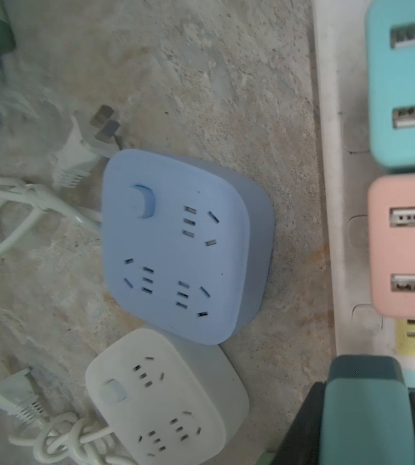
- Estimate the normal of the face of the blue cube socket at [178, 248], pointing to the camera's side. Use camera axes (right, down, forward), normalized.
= (-0.65, 0.17, -0.74)
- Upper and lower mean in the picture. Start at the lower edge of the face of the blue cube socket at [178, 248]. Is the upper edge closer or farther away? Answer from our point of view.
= Closer.
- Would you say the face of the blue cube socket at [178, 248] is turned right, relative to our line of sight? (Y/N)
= N
